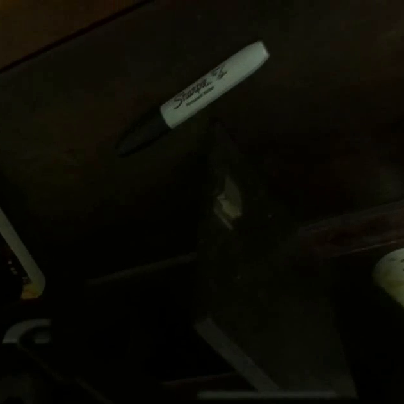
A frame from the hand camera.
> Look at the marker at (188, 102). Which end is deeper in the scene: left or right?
Left.
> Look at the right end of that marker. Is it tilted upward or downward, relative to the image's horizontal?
Up.
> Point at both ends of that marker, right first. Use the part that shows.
(266, 47) and (118, 153)
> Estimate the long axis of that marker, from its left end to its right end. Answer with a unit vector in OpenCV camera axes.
x=0.81, y=-0.48, z=-0.33
